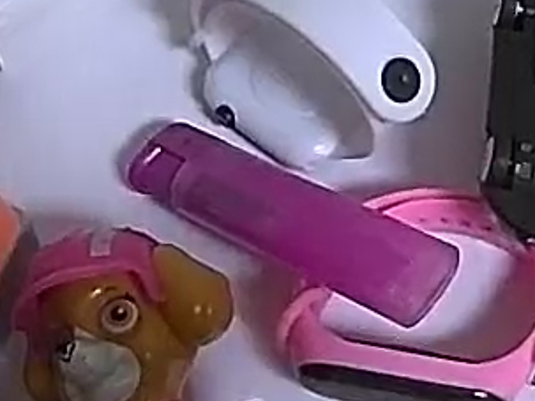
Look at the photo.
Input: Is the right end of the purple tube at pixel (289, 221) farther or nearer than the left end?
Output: nearer
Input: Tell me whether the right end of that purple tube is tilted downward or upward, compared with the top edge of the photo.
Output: downward
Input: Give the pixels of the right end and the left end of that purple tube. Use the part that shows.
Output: (442, 297) and (136, 143)
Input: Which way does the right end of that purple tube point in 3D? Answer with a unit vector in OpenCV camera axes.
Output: x=0.74, y=0.37, z=-0.56
